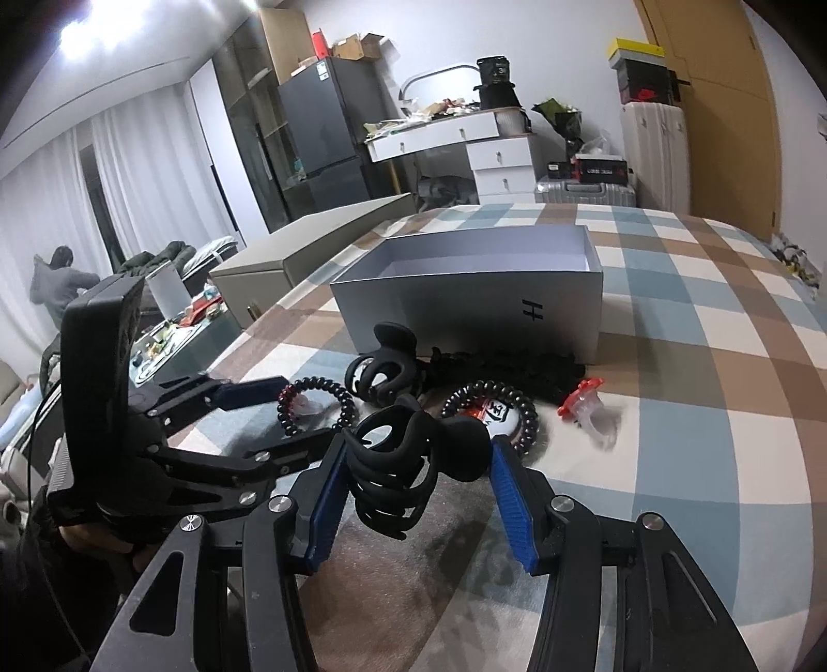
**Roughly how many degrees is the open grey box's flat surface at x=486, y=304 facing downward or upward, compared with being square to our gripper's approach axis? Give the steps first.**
Normal (right, down, forward): x=-0.41, y=0.56, z=-0.72
Fingers: x=0.03, y=-0.18, z=0.98
Result: 27° down.

